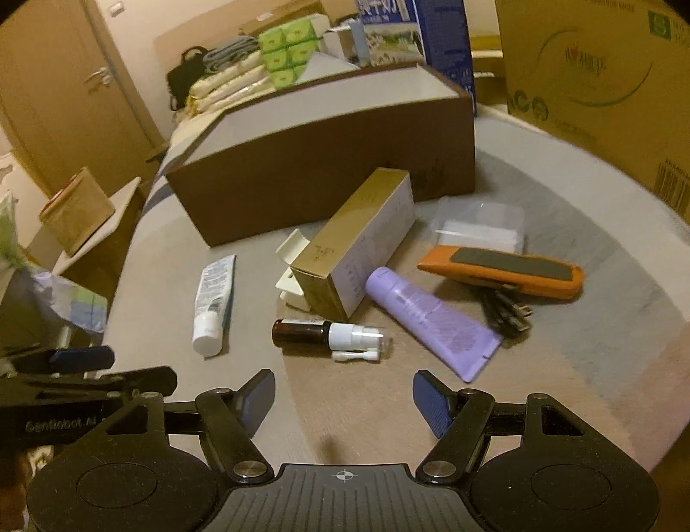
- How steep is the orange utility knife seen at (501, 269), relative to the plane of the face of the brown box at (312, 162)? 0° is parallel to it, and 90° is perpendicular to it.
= 15 degrees
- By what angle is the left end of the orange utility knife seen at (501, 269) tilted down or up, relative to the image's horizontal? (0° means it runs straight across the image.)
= up by 10 degrees
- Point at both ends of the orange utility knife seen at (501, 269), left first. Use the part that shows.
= (418, 256) and (583, 285)
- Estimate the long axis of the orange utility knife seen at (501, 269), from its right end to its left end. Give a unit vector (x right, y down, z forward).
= [-0.97, -0.12, 0.23]
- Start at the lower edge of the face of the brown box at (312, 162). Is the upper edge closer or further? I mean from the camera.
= closer
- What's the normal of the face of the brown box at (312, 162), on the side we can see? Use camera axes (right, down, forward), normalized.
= [0.01, 0.70, -0.72]
